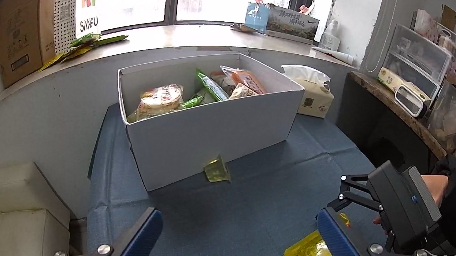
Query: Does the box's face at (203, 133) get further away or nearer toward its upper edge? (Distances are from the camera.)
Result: nearer
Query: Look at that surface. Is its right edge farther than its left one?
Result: yes
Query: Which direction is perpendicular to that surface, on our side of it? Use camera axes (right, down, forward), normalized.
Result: x=0.52, y=0.55, z=-0.65
